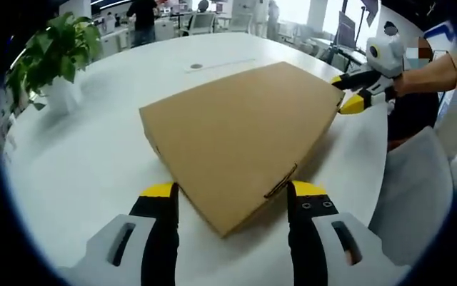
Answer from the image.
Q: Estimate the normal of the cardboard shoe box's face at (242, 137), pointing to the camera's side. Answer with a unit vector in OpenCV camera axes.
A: [0.07, -0.62, -0.78]
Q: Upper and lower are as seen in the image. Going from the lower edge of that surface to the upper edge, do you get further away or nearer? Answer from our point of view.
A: further away
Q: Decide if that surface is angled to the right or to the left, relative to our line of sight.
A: right
